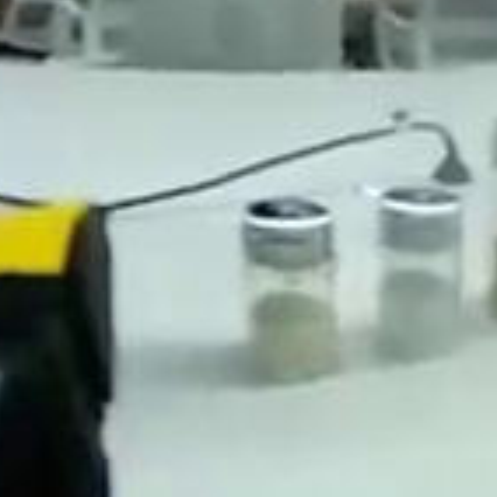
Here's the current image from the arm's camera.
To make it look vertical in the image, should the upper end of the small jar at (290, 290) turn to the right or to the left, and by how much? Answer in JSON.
{"turn": "right", "degrees": 5}
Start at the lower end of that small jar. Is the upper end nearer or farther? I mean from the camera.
nearer
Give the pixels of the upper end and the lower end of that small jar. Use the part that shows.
(284, 197) and (299, 383)
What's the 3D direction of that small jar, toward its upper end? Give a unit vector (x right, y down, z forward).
x=-0.04, y=-0.93, z=-0.36
